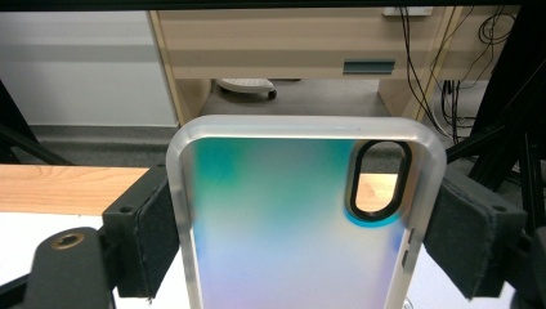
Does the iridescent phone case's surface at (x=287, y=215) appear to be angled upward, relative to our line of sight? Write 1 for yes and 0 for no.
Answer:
0
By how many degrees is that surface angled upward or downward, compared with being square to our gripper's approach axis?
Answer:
down by 6°
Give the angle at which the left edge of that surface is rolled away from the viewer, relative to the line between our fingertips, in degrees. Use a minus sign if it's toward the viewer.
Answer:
-1
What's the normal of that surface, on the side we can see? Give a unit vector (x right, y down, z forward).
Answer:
[0.03, 0.41, -0.91]
